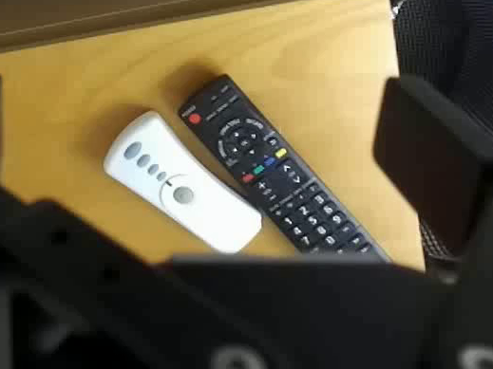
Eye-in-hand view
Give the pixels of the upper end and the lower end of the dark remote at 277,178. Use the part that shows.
194,93 and 370,274
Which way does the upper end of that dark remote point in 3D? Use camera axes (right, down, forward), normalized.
(-0.64, -0.68, -0.36)
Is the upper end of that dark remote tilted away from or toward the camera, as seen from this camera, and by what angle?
Toward the camera by 23°.
